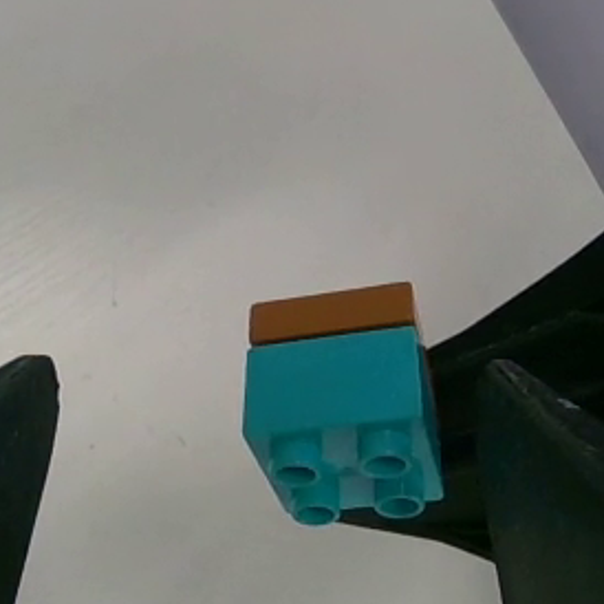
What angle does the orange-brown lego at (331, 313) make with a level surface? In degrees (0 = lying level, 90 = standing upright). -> 51 deg
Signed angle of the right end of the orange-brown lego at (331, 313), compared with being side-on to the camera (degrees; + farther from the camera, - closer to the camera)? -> -11
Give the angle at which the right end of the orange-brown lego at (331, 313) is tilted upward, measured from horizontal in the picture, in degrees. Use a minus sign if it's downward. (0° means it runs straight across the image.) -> 7
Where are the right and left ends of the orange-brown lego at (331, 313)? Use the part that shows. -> (414, 303) and (247, 324)
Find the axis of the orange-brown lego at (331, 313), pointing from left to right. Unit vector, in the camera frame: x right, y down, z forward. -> (0.97, -0.12, -0.21)
